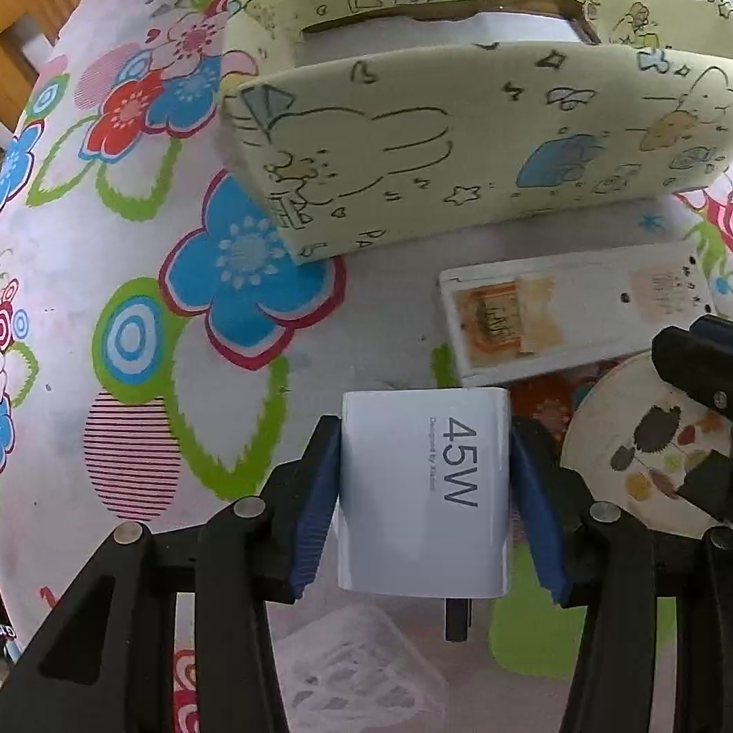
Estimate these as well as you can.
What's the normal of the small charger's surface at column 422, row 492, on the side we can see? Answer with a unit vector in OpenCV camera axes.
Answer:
x=-0.27, y=-0.20, z=-0.94
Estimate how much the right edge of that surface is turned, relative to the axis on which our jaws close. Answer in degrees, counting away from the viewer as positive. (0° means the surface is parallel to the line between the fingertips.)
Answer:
-9
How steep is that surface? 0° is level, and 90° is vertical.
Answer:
12°.
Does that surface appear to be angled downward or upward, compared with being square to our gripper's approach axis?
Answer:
Up.
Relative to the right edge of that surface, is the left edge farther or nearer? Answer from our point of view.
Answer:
Farther.
